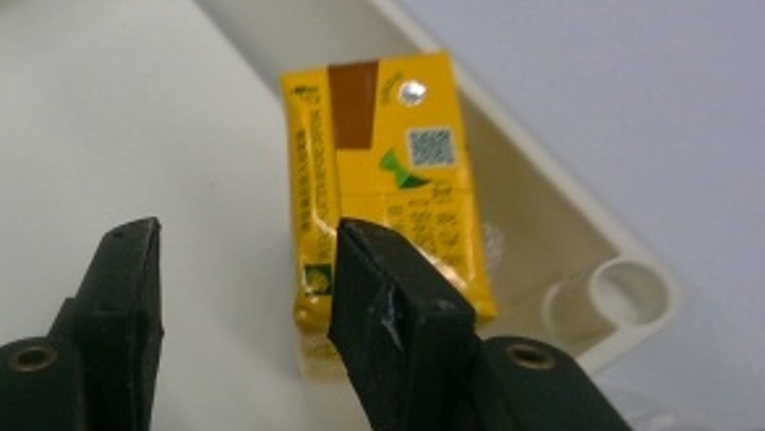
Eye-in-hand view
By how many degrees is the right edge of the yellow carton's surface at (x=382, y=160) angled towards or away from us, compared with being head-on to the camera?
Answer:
away by 2 degrees
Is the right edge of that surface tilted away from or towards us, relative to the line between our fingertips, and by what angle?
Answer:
towards by 14 degrees
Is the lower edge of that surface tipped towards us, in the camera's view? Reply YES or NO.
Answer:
YES
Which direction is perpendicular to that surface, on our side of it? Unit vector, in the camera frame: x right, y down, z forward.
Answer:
[0.04, -0.33, -0.94]
